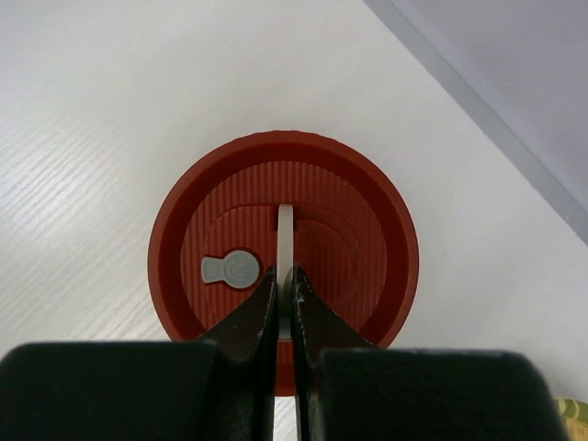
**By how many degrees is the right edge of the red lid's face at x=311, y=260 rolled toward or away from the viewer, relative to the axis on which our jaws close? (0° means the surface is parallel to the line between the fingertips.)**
3° away

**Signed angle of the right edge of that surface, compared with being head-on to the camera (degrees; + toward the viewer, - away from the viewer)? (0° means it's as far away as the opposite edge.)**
-7

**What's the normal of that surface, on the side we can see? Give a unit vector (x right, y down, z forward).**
(0.07, 0.01, -1.00)

